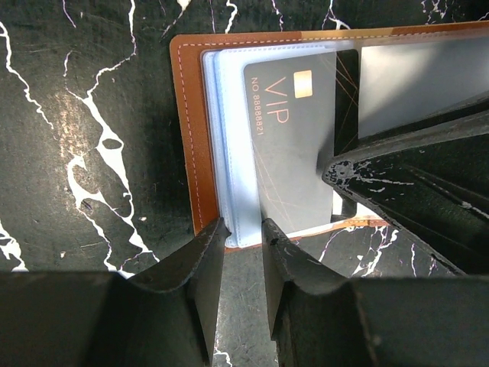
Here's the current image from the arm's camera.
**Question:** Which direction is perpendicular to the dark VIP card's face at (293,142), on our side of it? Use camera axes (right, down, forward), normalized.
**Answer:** [0.23, 0.32, -0.92]

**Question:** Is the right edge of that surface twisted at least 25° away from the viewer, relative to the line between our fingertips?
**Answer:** No

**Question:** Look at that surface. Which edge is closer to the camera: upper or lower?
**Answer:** Upper

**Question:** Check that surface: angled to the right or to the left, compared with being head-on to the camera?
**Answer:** Right

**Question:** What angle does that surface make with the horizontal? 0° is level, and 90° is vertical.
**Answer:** 3°

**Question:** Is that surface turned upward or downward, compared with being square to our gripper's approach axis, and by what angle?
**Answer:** Up by 30°

